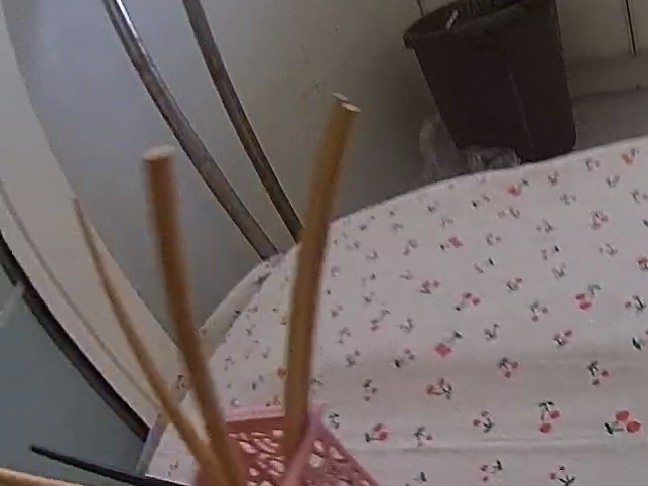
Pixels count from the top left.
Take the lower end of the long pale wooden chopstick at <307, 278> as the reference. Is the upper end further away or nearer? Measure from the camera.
nearer

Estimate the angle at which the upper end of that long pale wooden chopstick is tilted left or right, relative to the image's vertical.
right by 8 degrees

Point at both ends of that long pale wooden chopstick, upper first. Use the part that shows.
<346, 98> and <295, 461>

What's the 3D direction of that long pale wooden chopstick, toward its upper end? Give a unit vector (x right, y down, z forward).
(0.14, -0.94, -0.30)

